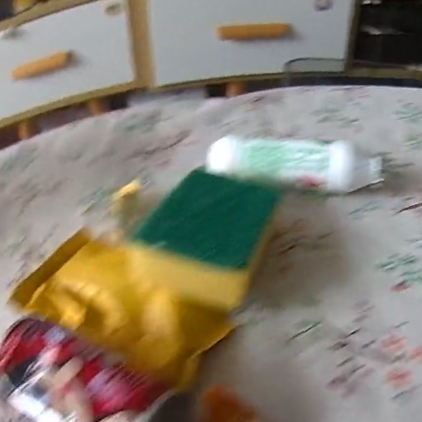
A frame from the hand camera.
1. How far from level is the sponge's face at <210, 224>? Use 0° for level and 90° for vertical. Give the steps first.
Normal (right, down, forward): [0.09, -0.82, -0.57]
Up: [-0.10, -0.77, -0.63]
Result: 12°.
